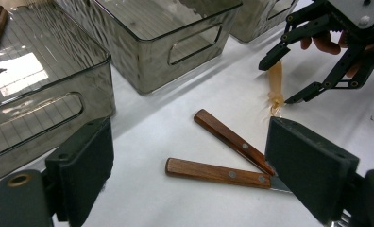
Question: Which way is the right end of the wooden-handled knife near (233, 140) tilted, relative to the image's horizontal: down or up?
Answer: Down.

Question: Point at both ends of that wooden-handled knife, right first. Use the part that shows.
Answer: (275, 172) and (196, 113)

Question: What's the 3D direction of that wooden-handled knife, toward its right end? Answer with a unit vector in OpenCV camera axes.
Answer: (0.77, 0.59, -0.24)

